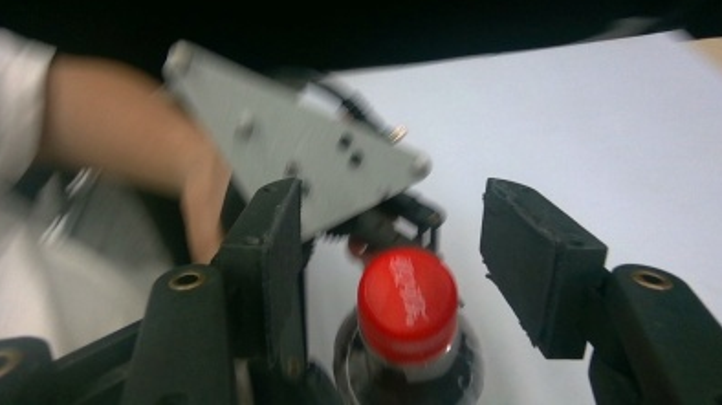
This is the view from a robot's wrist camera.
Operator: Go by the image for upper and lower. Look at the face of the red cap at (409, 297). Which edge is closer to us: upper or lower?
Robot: Lower.
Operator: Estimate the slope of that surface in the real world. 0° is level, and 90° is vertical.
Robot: 4°.
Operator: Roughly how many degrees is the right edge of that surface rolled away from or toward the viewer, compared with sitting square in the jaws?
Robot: Toward by 4°.
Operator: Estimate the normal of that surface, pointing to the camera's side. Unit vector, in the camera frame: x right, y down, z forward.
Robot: [-0.05, -0.55, -0.83]
